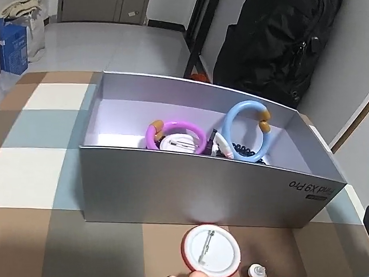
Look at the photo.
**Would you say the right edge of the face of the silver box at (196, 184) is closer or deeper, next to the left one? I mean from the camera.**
Deeper.

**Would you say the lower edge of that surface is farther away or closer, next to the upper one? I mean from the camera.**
Farther away.

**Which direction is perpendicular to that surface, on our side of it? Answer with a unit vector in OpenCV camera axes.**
(0.14, 0.61, -0.78)

